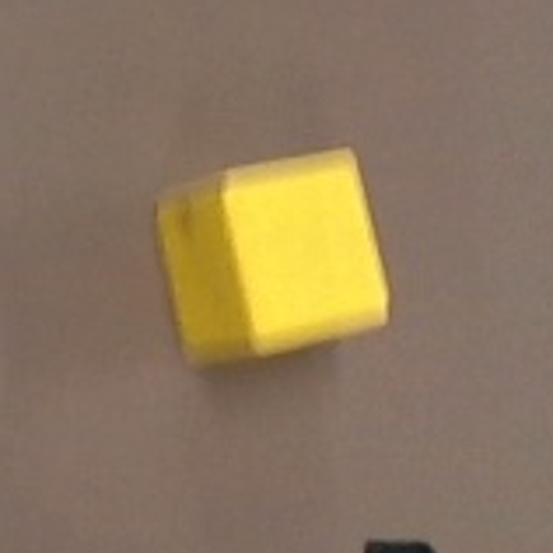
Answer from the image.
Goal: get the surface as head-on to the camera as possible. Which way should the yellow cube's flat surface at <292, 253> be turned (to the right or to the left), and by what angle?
turn it to the left by 30°
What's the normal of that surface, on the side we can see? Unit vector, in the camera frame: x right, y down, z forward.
(0.49, -0.13, -0.86)
